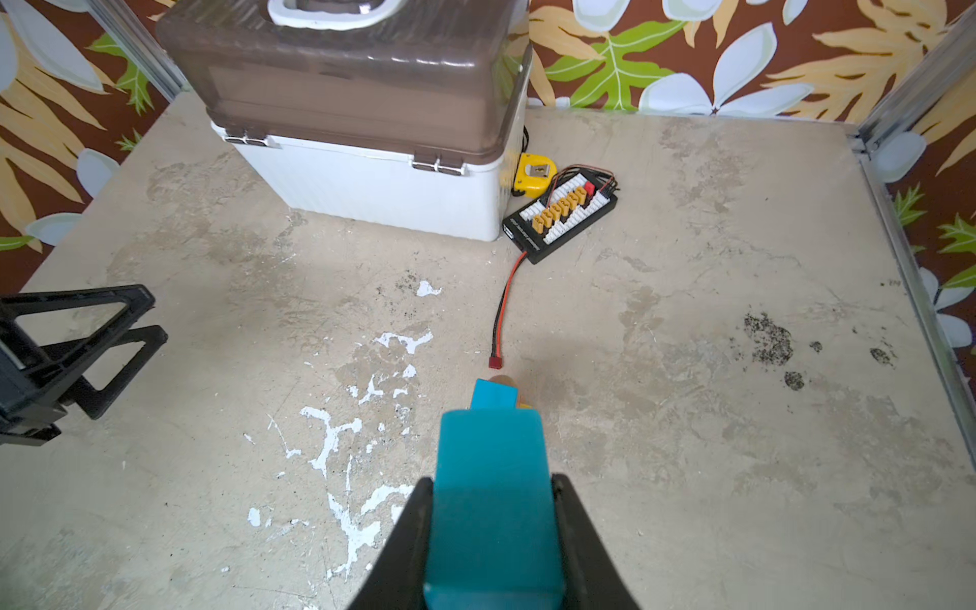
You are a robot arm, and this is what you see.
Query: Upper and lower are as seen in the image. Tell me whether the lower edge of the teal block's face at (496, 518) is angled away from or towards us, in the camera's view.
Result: towards
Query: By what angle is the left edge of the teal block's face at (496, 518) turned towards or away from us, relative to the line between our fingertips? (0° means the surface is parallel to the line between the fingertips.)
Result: away by 1 degree
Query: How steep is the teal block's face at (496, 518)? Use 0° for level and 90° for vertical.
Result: 28 degrees
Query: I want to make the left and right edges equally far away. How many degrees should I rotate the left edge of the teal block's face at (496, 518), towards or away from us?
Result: 0 degrees
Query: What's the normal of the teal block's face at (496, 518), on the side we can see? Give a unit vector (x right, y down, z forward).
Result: x=-0.01, y=-0.81, z=-0.59
